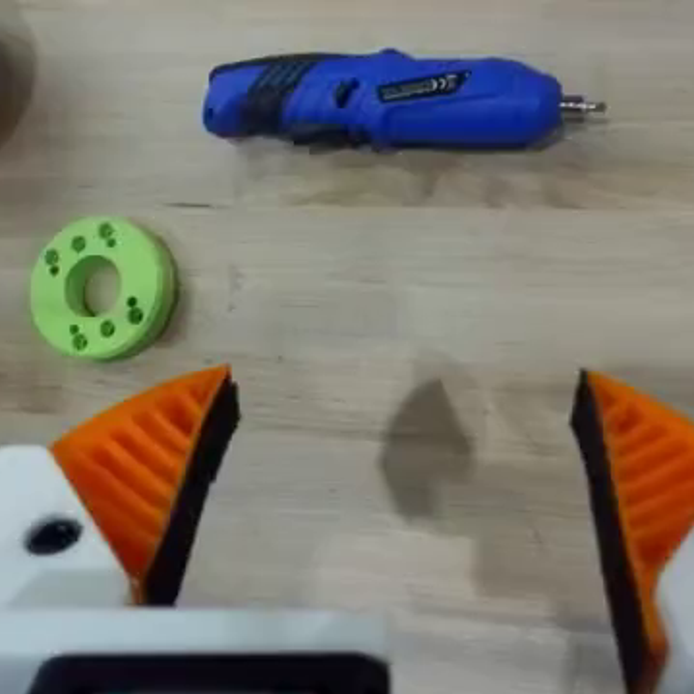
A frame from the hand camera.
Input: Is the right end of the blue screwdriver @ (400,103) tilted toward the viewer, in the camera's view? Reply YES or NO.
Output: YES
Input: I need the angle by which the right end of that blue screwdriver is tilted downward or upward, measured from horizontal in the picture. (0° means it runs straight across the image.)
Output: downward by 3 degrees
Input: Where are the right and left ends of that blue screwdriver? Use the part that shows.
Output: (602,112) and (200,94)
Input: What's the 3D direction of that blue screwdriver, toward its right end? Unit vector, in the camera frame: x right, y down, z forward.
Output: [0.95, 0.12, -0.28]
